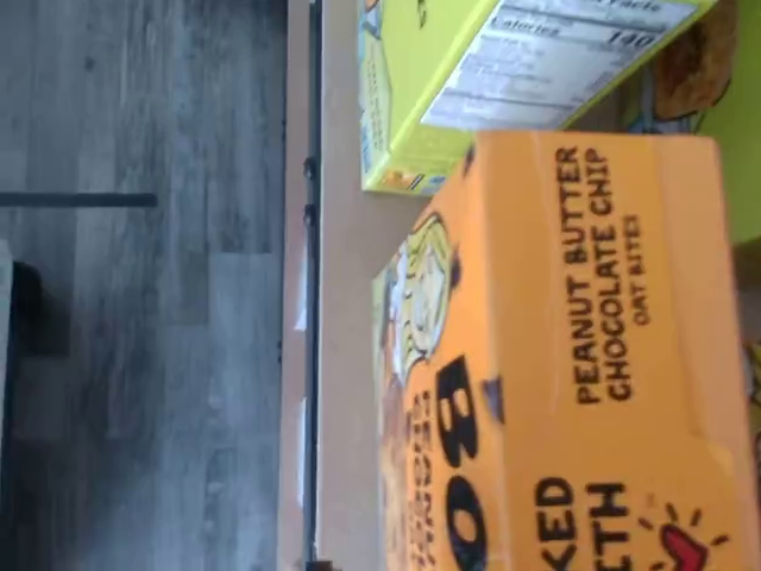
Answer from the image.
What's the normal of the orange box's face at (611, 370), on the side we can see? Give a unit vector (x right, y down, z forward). (0.10, -0.17, -0.98)
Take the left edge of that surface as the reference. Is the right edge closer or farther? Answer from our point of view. Farther.
